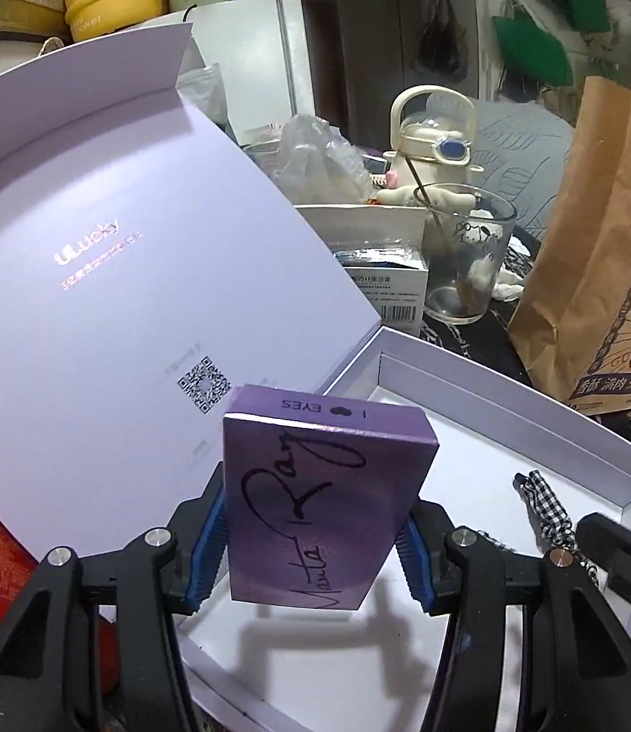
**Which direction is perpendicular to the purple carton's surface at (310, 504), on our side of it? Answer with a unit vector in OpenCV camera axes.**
(-0.01, 0.38, -0.93)

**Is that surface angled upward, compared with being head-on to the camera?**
No

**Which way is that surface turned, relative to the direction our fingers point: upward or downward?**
Downward

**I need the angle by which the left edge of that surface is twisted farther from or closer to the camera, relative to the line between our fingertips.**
2 degrees farther from the camera

